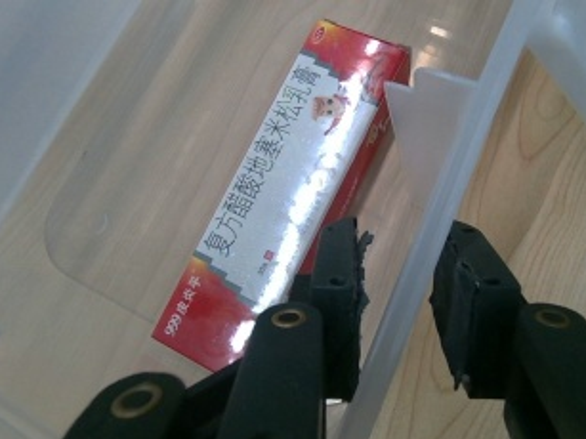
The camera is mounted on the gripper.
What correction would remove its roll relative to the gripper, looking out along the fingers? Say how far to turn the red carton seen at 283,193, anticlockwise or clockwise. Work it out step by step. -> Ends: upper 379,30; lower 187,358
Axis, lower to upper (right, down, forward): x=0.49, y=-0.87, z=0.06
Fingers: x=0.14, y=-0.28, z=0.95
Result: turn it 31° anticlockwise
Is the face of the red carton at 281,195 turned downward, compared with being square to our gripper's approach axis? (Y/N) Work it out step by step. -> Normal (right, down, forward): x=-0.27, y=-0.22, z=-0.94
Fingers: x=0.14, y=-0.28, z=0.95
Result: N
